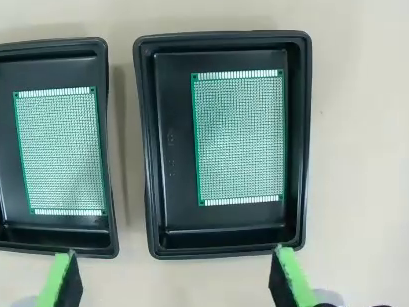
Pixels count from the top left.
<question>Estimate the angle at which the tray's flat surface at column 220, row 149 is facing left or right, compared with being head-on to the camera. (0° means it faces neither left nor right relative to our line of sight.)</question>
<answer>right by 8 degrees</answer>
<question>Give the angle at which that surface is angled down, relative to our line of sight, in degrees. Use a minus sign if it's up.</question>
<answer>15</answer>
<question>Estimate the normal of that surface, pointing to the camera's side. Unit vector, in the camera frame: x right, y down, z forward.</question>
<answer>x=0.09, y=0.27, z=-0.96</answer>
